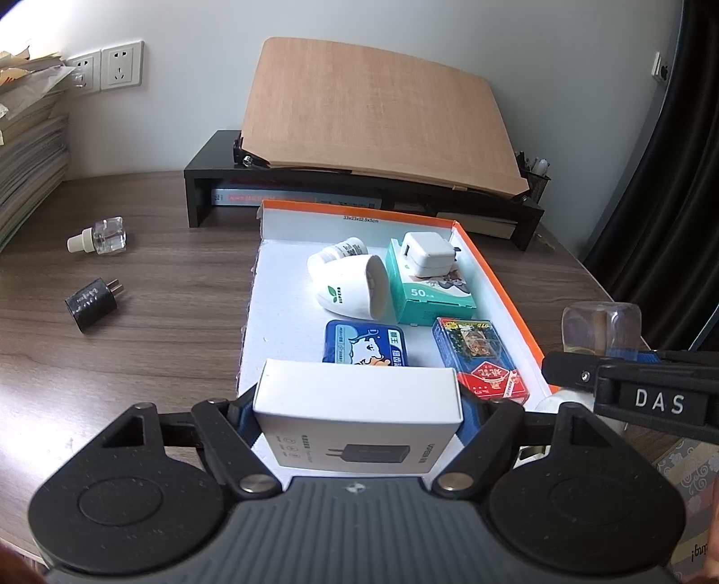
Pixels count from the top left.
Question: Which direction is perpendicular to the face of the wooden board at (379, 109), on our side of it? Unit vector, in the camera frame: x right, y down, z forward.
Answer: (0.24, -0.24, -0.94)

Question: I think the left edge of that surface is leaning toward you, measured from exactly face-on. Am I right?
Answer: Yes

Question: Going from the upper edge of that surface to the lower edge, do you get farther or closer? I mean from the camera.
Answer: Closer

